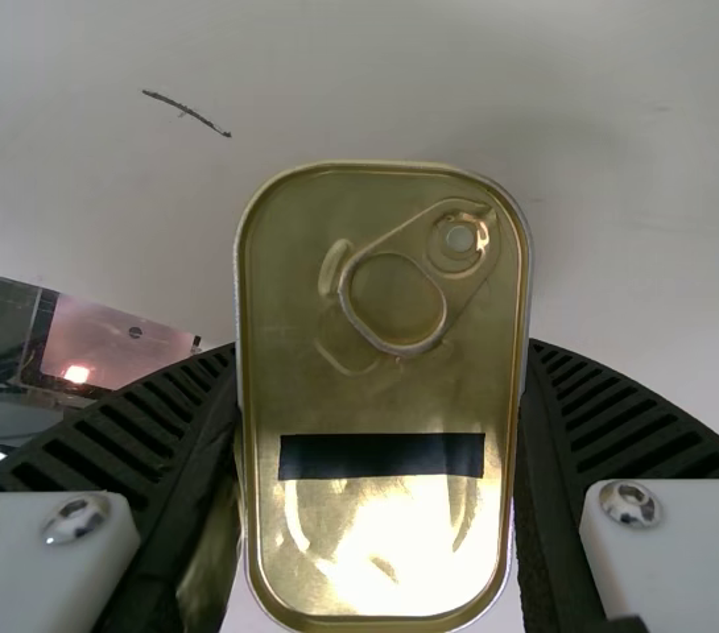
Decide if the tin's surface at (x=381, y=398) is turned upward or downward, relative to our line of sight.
down
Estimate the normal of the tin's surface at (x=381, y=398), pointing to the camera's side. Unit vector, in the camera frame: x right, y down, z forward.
x=-0.03, y=0.13, z=-0.99
